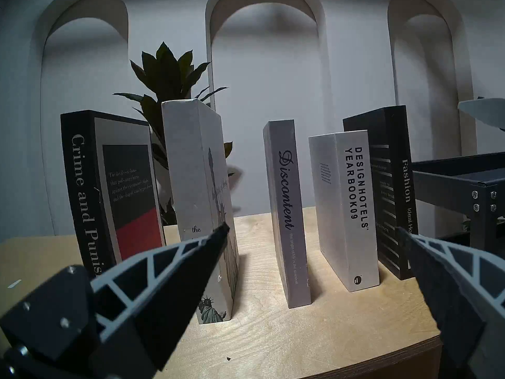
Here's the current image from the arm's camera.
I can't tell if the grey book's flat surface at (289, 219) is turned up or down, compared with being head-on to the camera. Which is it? down
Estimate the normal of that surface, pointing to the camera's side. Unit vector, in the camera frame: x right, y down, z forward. x=-0.04, y=0.17, z=-0.98
